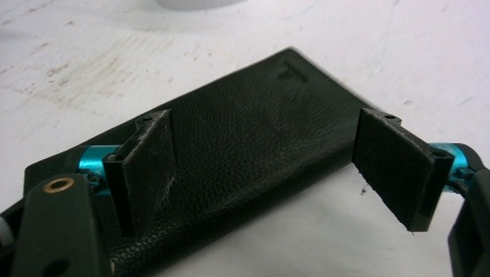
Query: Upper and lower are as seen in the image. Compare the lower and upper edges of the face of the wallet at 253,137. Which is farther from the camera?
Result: The upper edge.
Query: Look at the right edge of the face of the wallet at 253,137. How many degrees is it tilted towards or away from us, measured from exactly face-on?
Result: 11° towards us.
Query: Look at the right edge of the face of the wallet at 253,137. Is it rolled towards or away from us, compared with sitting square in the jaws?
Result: Towards us.
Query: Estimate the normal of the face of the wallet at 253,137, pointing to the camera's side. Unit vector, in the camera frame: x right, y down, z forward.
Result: (-0.17, -0.61, -0.77)
